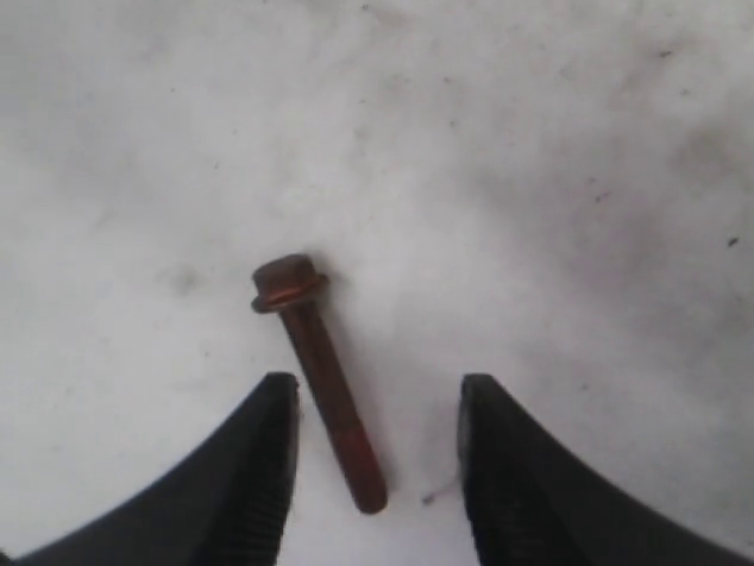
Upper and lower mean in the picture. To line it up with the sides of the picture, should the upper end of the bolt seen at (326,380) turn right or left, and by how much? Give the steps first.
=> Ends: upper (277,259); lower (379,511)
Result: turn it right by 22 degrees
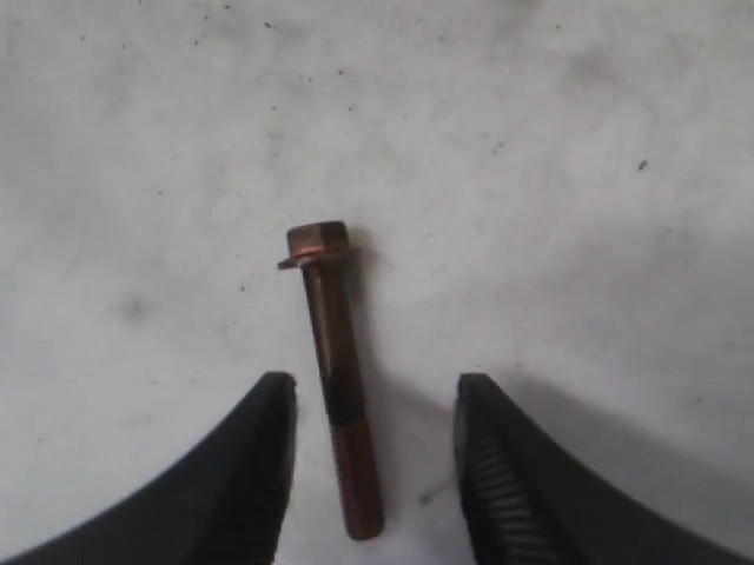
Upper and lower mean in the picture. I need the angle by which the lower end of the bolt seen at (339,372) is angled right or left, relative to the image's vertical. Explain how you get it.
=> Ends: lower (368,539); upper (314,224)
Result: right by 10 degrees
